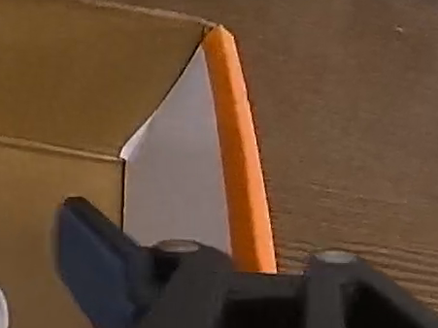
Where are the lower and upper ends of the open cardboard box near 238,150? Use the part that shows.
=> 254,274 and 216,26
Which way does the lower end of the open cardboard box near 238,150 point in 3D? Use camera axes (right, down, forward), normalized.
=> [0.11, 0.75, -0.65]
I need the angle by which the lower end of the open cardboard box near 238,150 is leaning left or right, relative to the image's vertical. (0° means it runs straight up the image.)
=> Right by 9°.
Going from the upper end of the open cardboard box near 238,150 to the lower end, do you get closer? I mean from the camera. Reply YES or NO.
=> YES
